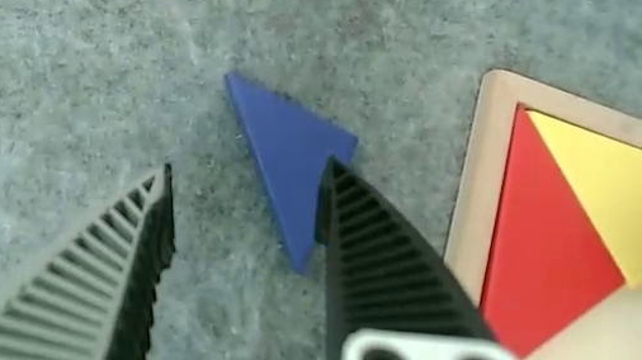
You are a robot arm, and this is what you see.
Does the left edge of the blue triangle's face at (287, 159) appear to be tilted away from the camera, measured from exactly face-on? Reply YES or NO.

NO

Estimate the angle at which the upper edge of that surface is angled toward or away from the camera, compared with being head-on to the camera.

7° away from the camera

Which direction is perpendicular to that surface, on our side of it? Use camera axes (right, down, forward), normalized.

(0.27, -0.08, -0.96)

